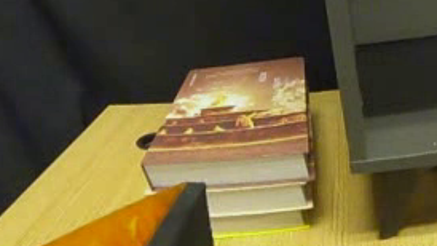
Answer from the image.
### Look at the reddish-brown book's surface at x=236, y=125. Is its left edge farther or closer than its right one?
Farther.

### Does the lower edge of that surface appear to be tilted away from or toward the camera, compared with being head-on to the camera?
Toward.

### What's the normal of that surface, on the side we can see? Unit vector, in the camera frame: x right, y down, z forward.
x=-0.24, y=-0.84, z=-0.49

